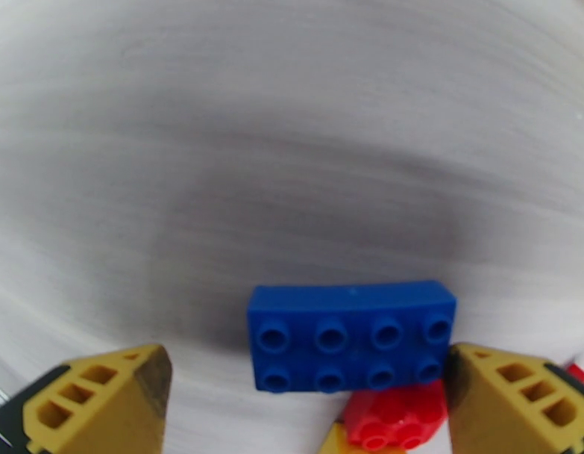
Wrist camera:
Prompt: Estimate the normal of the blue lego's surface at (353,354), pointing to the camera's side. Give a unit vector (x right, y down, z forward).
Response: (-0.04, 0.13, -0.99)

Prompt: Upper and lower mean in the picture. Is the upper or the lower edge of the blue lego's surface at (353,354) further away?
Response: The lower edge.

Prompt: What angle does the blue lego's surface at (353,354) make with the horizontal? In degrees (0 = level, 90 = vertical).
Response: 4°.

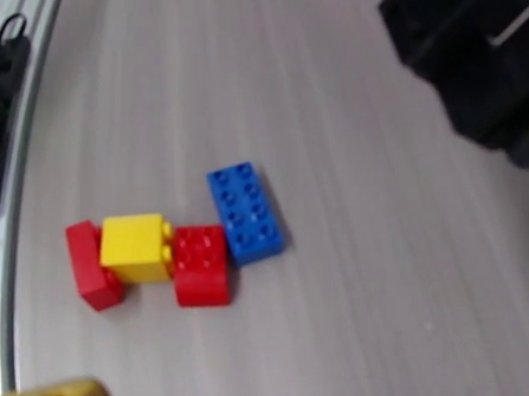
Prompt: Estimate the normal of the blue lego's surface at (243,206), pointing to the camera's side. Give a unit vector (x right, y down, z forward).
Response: (0.03, -0.51, -0.86)

